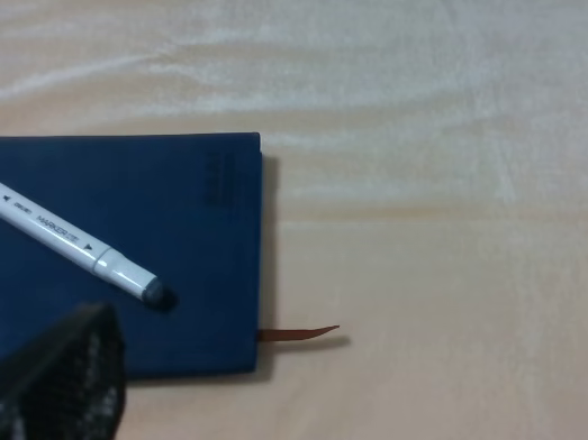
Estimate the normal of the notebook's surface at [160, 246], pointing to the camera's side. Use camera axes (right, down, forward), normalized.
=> x=-0.02, y=-0.54, z=-0.84
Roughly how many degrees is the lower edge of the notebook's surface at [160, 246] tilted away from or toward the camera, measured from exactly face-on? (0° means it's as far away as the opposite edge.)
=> toward the camera by 31 degrees
